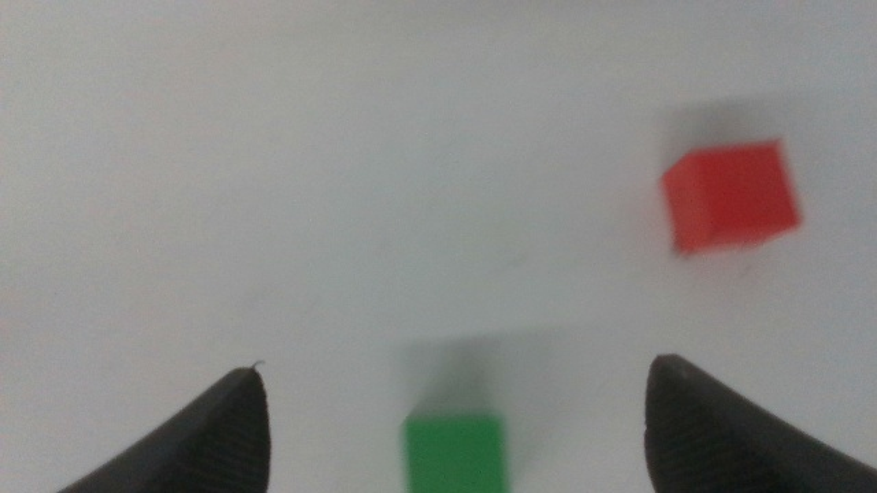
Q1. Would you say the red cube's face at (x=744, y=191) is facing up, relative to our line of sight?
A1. Yep.

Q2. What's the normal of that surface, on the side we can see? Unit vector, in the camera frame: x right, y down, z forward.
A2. [-0.05, -0.11, -0.99]

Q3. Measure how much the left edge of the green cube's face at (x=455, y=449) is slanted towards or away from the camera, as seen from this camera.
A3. 2 degrees away from the camera.

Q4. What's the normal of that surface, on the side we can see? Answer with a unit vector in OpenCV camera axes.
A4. [-0.05, -0.18, -0.98]

